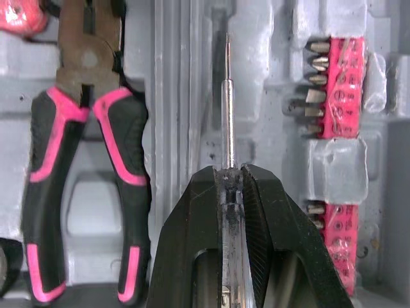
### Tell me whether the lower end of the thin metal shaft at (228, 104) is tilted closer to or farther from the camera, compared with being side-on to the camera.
Closer

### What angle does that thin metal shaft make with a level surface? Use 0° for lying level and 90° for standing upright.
10°

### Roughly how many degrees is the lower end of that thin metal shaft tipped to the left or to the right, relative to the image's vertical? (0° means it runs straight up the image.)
Right by 1°

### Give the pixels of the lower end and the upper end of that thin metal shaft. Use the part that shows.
(229, 168) and (227, 33)

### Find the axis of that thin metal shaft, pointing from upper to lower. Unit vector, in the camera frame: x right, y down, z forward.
x=0.00, y=0.99, z=-0.14

